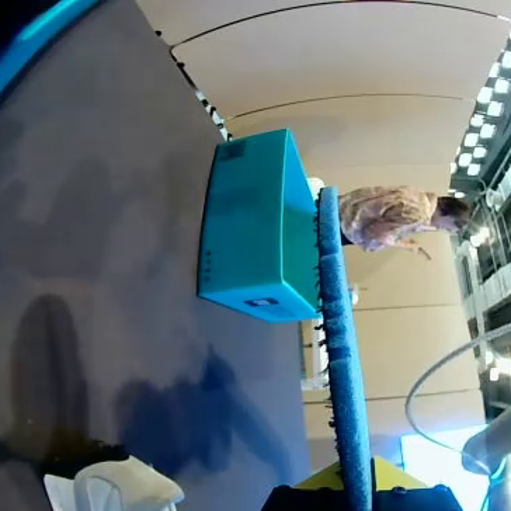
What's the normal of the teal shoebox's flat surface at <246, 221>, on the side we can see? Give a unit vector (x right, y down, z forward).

[-0.39, -0.32, -0.86]

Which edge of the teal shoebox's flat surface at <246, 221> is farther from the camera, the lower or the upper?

upper

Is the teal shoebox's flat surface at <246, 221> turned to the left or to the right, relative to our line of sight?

left

